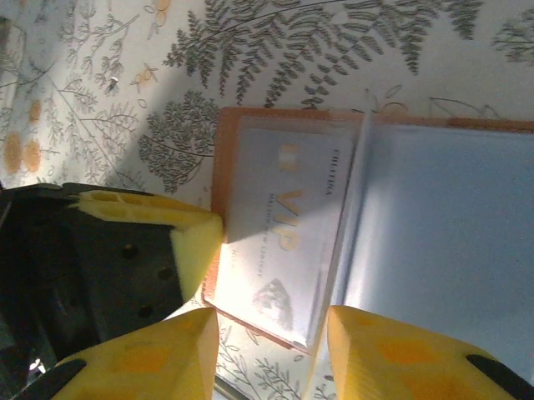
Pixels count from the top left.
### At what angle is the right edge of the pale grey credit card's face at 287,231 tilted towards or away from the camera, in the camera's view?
towards the camera by 31°

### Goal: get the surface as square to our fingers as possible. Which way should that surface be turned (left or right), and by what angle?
turn it right by 37°

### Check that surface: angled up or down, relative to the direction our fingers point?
up

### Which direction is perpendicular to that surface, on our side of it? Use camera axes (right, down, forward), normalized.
(-0.57, 0.01, -0.82)

